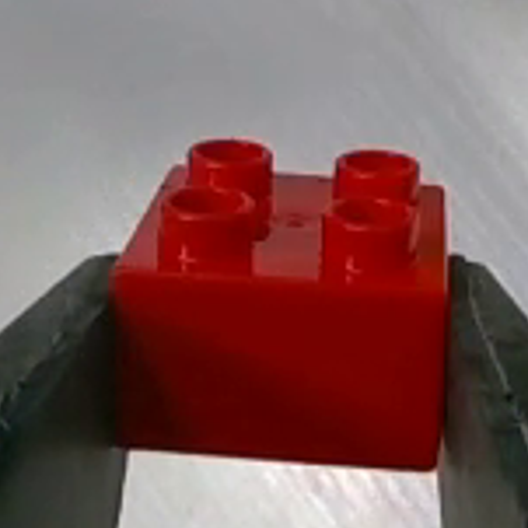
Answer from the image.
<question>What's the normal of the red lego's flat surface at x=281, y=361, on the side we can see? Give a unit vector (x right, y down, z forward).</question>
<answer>x=-0.14, y=0.38, z=-0.92</answer>
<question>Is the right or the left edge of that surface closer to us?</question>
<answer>the right edge</answer>
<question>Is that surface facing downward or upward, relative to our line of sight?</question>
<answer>downward</answer>
